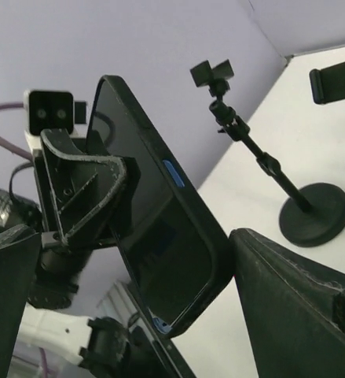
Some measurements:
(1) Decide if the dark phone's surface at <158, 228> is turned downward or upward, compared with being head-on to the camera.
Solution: down
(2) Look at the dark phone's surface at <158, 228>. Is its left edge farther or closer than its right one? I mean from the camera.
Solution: farther
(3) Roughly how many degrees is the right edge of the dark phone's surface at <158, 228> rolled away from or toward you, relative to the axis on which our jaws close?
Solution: 60° toward
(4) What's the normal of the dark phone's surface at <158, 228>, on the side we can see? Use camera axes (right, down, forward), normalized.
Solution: [-0.81, 0.08, -0.57]
